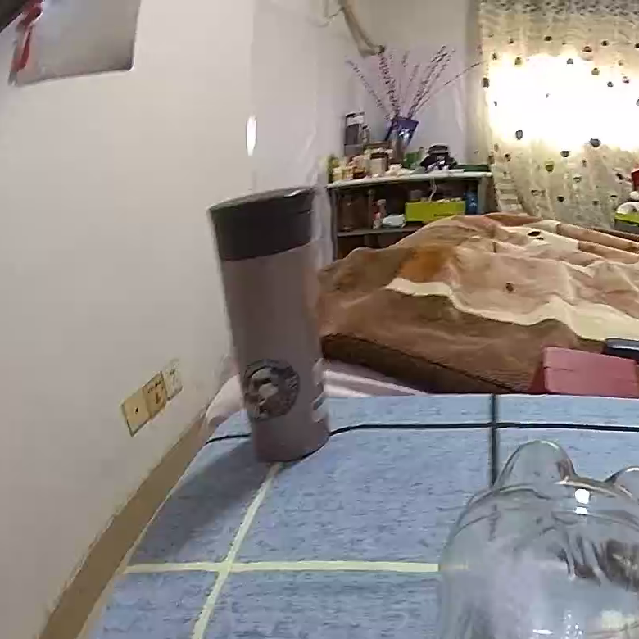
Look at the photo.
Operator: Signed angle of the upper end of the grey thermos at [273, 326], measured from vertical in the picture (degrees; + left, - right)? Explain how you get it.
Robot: Ends: upper [262, 192]; lower [296, 461]
Result: 7
